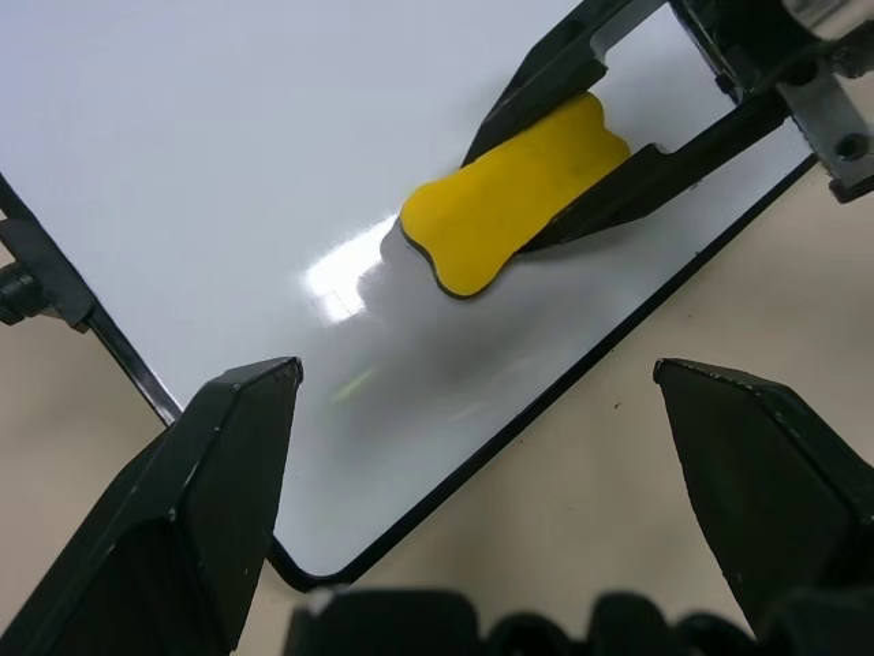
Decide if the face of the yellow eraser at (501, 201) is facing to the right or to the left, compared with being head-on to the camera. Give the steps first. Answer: Normal (right, down, forward): [0.09, 0.01, -1.00]
Result: To the right.
